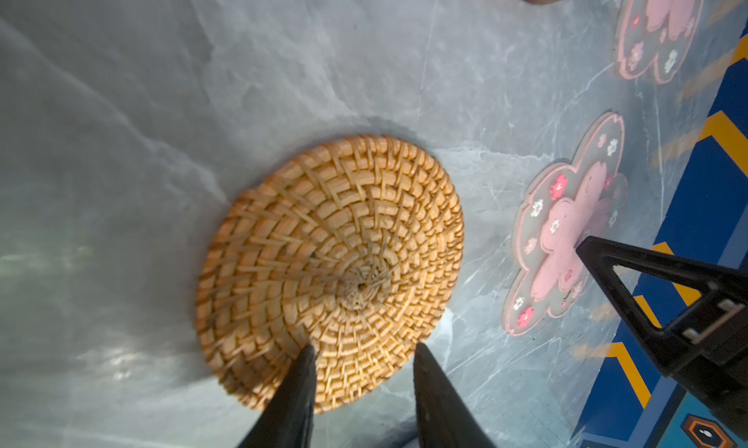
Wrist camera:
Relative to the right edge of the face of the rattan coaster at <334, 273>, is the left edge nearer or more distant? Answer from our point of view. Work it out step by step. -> Normal (right, down, forward): x=0.47, y=0.31, z=-0.83
Result: nearer
